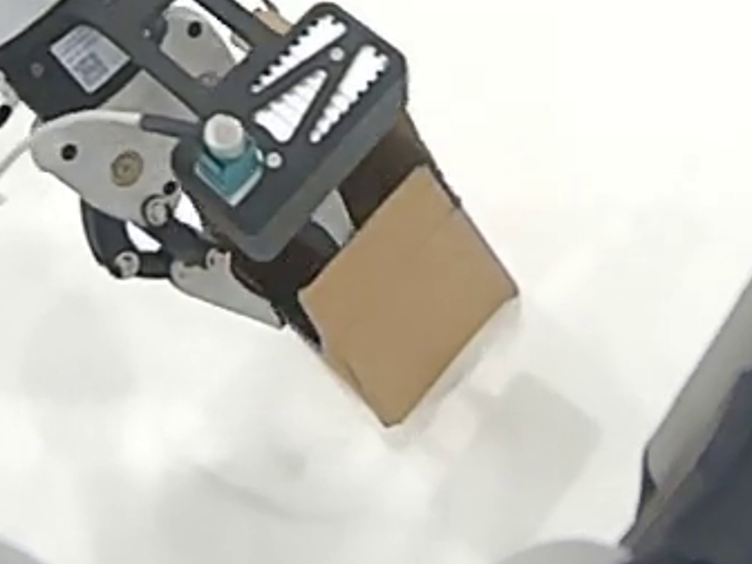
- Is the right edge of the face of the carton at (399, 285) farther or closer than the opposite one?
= farther
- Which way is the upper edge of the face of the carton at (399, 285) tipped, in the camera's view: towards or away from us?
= towards
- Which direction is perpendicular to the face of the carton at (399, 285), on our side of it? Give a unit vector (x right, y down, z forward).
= (0.58, 0.56, -0.59)
